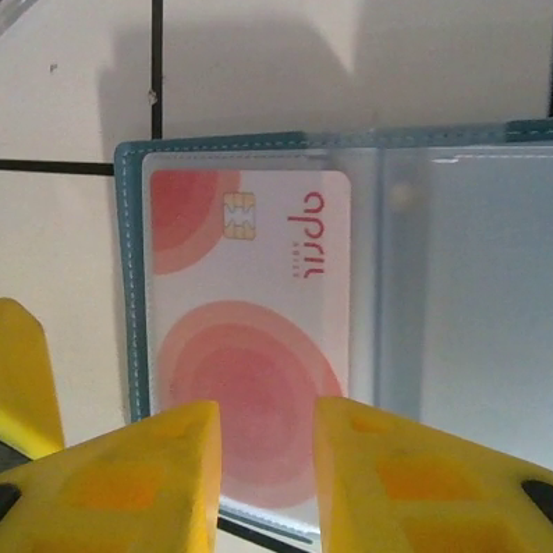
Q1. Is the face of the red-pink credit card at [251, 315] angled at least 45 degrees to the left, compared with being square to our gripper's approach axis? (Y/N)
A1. N

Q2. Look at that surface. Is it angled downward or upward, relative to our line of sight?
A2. down

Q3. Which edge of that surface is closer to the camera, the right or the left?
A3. right

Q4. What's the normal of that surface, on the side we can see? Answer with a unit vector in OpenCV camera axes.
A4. x=-0.44, y=0.17, z=-0.88

